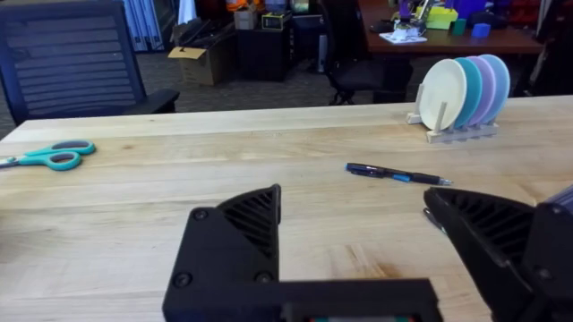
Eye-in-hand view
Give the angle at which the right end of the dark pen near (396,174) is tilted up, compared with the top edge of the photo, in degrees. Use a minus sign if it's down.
-8
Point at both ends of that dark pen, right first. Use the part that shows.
(452,183) and (346,167)
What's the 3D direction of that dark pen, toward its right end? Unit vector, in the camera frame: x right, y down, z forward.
[0.97, 0.14, -0.19]
